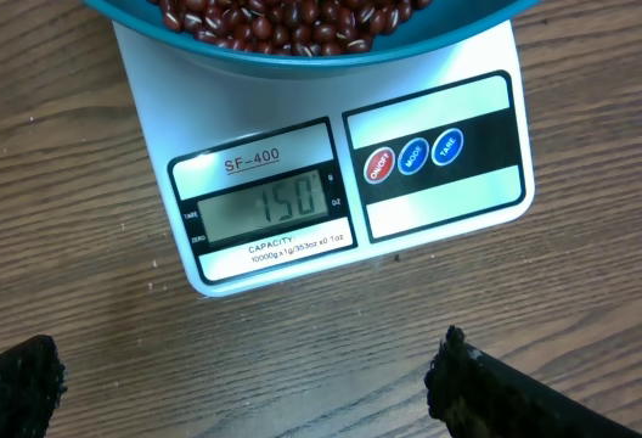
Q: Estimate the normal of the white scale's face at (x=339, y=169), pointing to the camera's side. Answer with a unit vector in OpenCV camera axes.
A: x=0.17, y=0.17, z=-0.97
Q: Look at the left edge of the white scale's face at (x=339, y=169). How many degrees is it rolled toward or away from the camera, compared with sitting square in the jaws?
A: 0 deg
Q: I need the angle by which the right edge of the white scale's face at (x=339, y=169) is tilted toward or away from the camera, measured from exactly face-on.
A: 13 deg away from the camera
